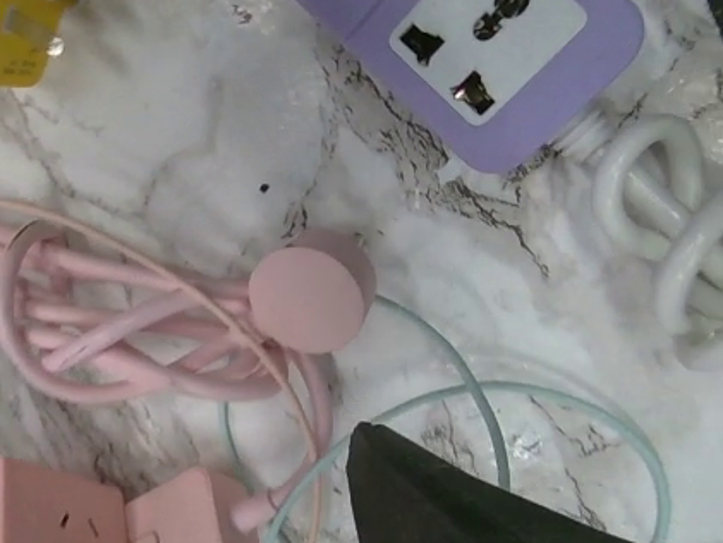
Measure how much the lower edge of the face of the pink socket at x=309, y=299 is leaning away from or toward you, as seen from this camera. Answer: 27 degrees away from me
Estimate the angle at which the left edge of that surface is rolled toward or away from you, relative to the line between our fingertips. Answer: 25 degrees away from me
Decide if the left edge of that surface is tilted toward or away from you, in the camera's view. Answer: away from me
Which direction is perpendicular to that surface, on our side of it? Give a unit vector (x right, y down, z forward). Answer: (-0.21, 0.40, -0.89)
